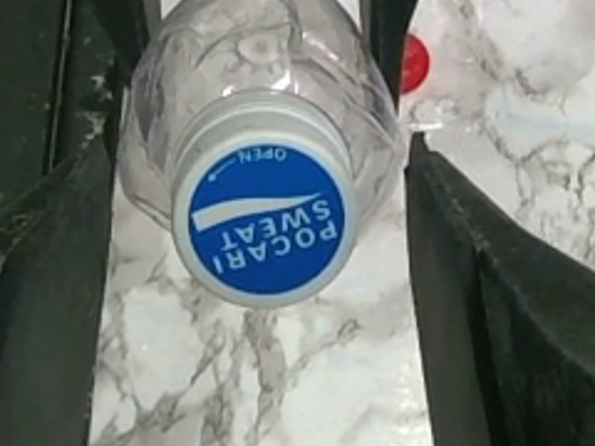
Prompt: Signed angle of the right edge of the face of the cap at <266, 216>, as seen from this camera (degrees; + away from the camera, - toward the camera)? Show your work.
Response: Normal (right, down, forward): [0.05, 0.37, -0.93]
Result: 1

